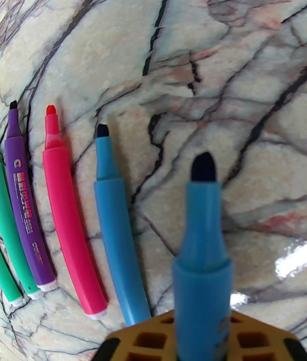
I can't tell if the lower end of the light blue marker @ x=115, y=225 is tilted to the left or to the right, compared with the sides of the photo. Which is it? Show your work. Ends: lower x=140, y=323; upper x=103, y=124
Result: To the right
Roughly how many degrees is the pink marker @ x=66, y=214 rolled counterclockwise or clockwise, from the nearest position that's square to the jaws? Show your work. Ends: upper x=52, y=104; lower x=101, y=318
Axis, lower to upper (right, down, forward): [-0.19, -0.98, -0.02]
Fingers: [0.18, -0.45, 0.87]
Result: 11° counterclockwise
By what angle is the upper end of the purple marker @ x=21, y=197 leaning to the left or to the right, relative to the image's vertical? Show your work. Ends: upper x=13, y=101; lower x=50, y=289
Result: 11° to the left
